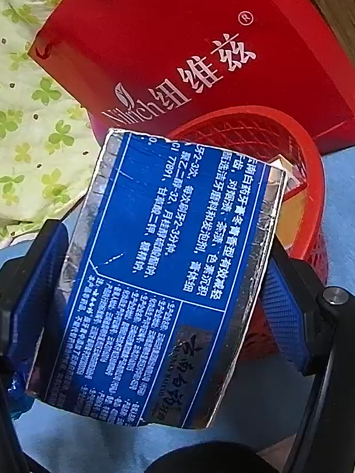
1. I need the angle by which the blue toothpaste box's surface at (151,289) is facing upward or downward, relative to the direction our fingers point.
36° up
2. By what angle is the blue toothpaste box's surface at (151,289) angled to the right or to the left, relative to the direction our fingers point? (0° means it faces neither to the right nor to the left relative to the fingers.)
1° right
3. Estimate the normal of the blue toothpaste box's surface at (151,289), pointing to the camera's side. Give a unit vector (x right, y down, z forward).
[0.09, -0.07, -0.99]
